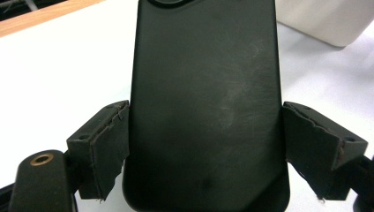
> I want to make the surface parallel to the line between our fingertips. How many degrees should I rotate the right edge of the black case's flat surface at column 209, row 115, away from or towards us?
turn it towards us by 3°
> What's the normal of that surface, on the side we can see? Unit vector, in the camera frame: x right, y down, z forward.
x=0.04, y=-0.15, z=-0.99
